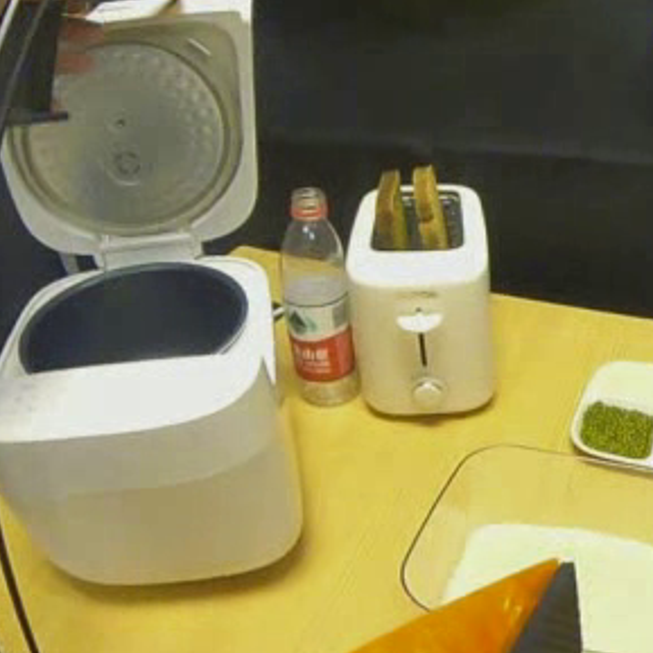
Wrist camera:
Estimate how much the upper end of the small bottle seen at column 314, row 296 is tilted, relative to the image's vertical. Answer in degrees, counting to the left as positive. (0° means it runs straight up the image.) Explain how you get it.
Ends: upper column 307, row 188; lower column 330, row 404
Result: 6

